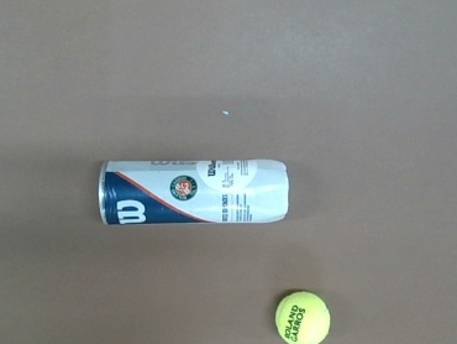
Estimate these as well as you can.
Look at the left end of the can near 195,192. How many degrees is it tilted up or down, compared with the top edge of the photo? Down by 1°
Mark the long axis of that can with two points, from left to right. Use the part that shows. 99,194 and 288,191
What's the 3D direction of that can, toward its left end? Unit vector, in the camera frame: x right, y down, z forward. [-1.00, 0.01, -0.03]
